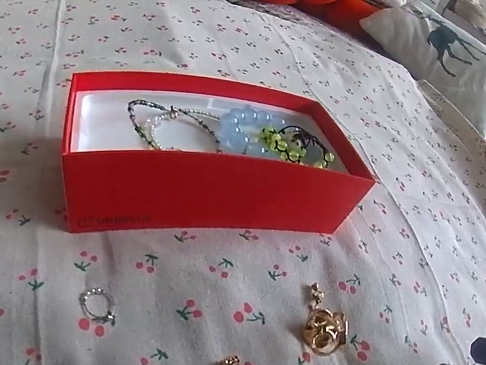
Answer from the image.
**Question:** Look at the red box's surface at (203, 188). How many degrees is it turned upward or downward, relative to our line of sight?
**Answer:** 44° downward.

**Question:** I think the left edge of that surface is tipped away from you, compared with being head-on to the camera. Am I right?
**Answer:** No.

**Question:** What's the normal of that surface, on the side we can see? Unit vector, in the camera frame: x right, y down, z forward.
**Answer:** x=0.26, y=0.68, z=-0.69

